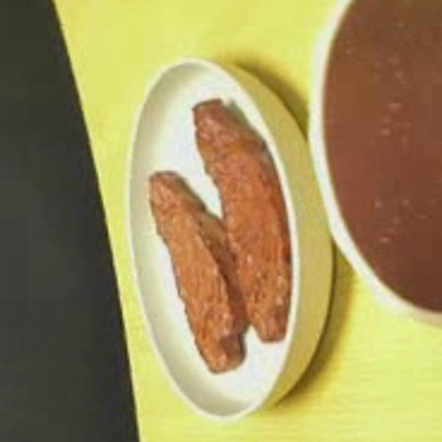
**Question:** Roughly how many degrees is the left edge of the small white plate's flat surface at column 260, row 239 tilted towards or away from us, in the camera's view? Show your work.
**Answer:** Normal (right, down, forward): x=-0.88, y=-0.02, z=-0.47
Result: 59° away

